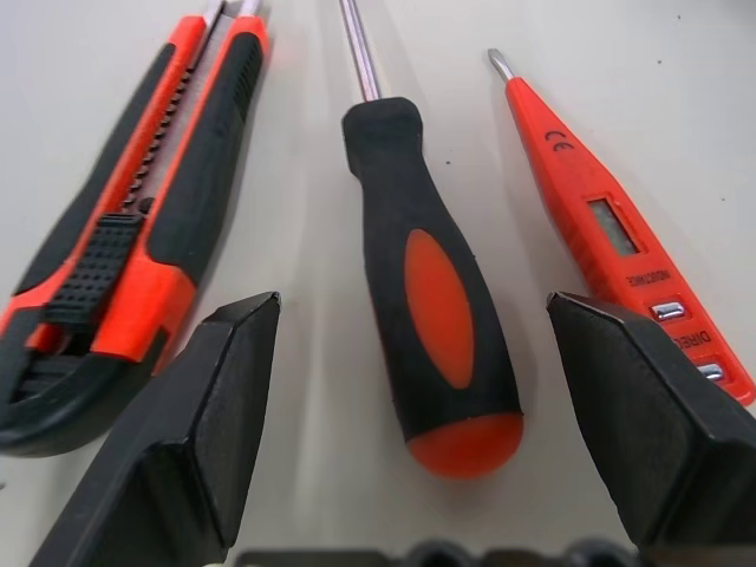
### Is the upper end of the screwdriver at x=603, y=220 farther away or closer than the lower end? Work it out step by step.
Ends: upper x=484, y=54; lower x=734, y=408
Axis, lower to upper (right, down, forward): x=-0.25, y=-0.80, z=0.54
Result: Farther away.

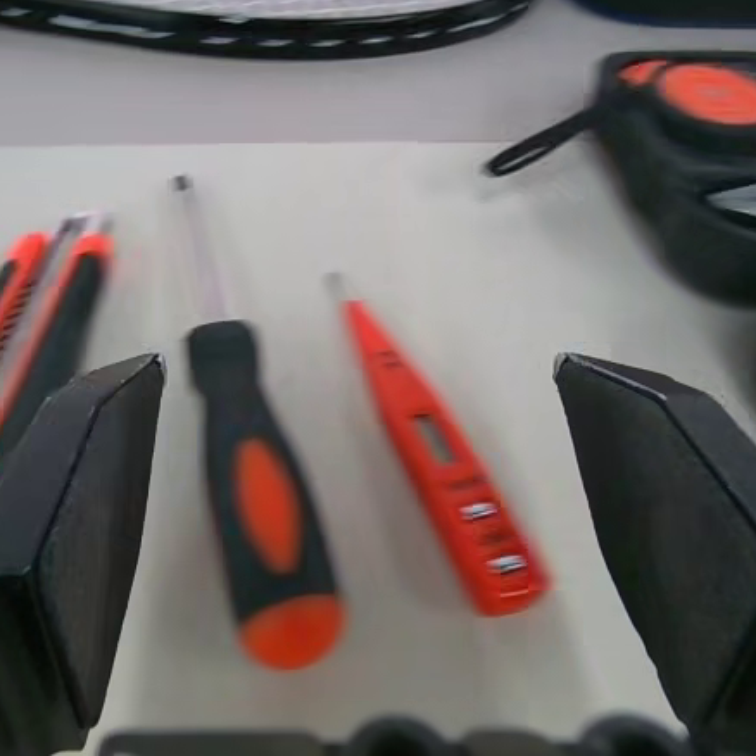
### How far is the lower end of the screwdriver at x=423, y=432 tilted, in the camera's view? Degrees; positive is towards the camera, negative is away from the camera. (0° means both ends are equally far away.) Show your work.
Ends: lower x=522, y=609; upper x=332, y=272
Axis, upper to lower (right, down, forward): x=0.36, y=0.68, z=-0.64
Result: 37

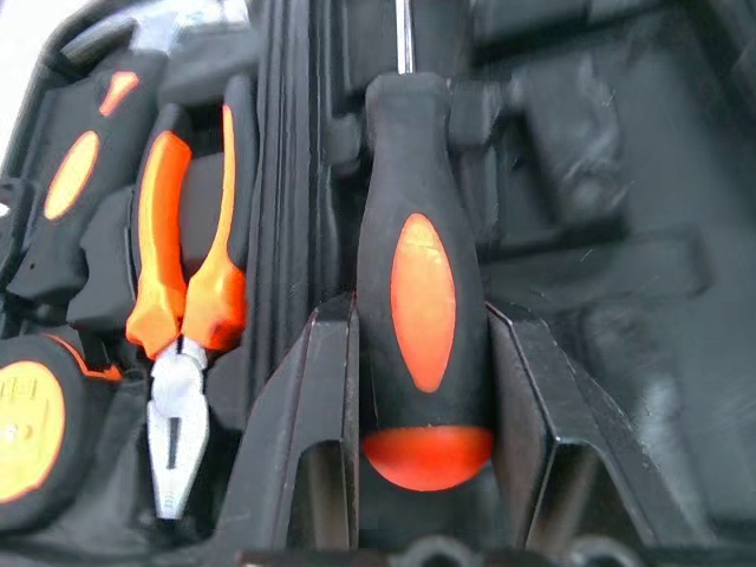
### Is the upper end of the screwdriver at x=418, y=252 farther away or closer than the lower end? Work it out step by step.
Ends: upper x=397, y=0; lower x=436, y=490
Axis, lower to upper (right, down, forward): x=-0.04, y=-0.93, z=0.37
Result: Farther away.

